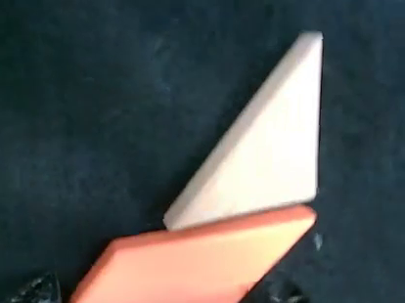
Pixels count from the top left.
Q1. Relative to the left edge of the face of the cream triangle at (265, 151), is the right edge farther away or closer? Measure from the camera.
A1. Farther away.

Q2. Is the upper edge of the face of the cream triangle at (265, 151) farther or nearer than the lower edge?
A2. Nearer.

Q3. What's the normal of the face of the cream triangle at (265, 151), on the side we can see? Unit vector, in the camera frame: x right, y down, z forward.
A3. [0.28, 0.29, -0.91]

